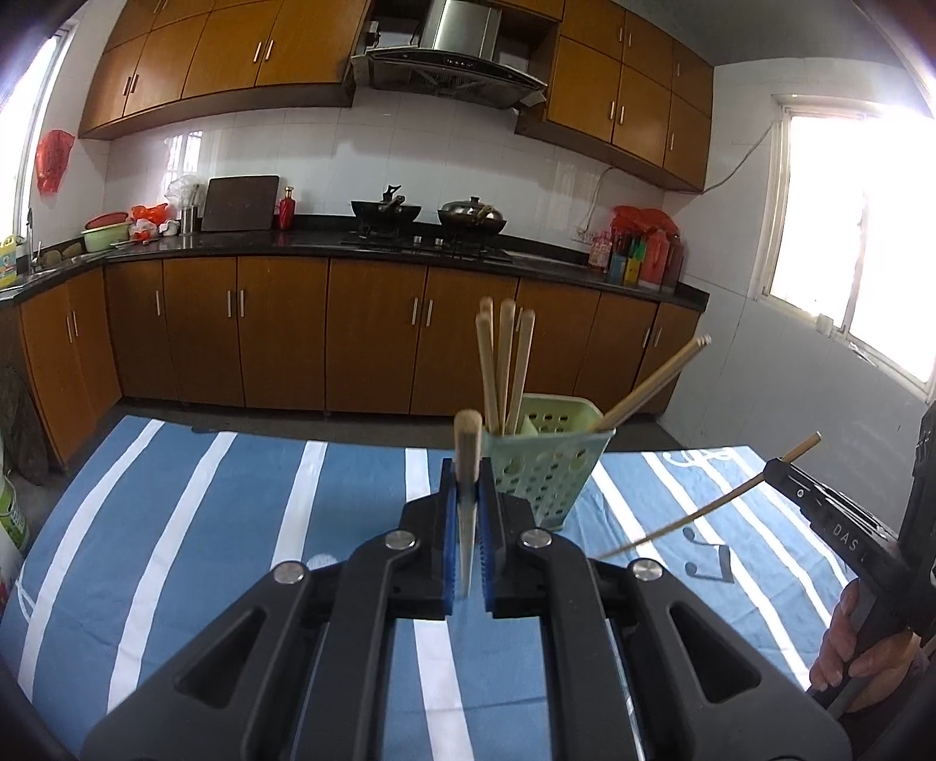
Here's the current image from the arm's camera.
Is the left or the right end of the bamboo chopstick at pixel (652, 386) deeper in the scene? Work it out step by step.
Ends: left (593, 435); right (708, 334)
Axis, right to left (right, down, forward): (-0.47, 0.61, 0.64)
Result: the left end
